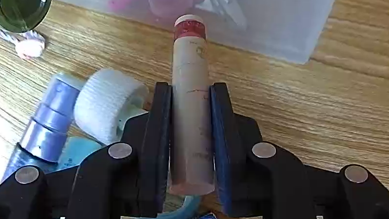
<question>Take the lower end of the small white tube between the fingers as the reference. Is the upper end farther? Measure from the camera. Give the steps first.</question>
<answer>Ends: upper 189,15; lower 191,195
Axis, lower to upper (right, down, forward): [-0.02, -0.83, 0.56]
Result: yes</answer>
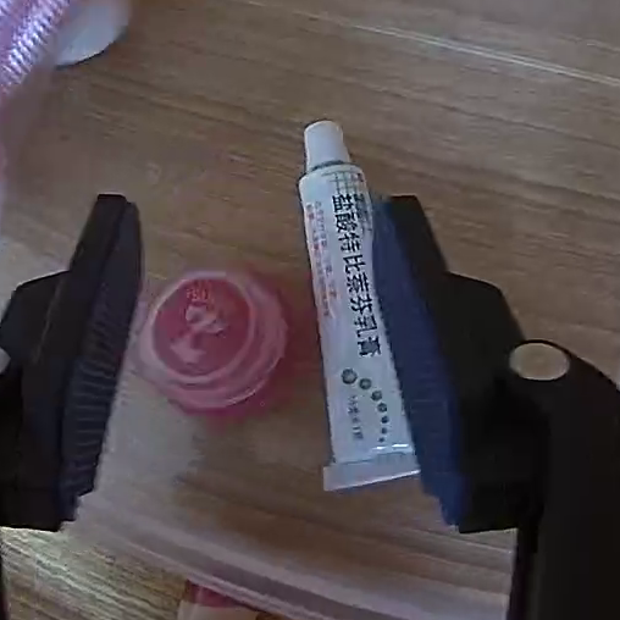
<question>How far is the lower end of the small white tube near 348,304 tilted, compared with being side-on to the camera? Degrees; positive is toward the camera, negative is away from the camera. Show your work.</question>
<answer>Ends: lower 367,486; upper 326,120
Axis, upper to lower (right, down, forward): [0.09, 0.96, -0.25]
Result: 15</answer>
